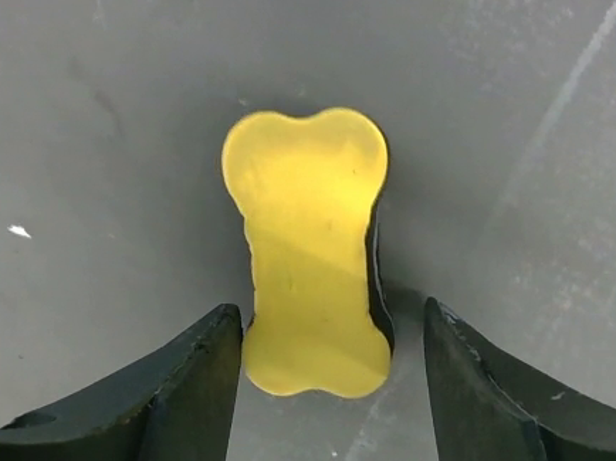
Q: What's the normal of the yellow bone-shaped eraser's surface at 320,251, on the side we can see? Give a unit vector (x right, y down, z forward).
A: [-0.14, 0.21, -0.97]
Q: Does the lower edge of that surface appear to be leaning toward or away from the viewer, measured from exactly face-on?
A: Away from the viewer
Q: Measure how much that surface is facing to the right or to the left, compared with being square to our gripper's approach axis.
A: To the left by 6 degrees
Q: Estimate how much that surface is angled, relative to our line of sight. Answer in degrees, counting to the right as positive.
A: -7
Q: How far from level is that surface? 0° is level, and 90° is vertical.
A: 2 degrees
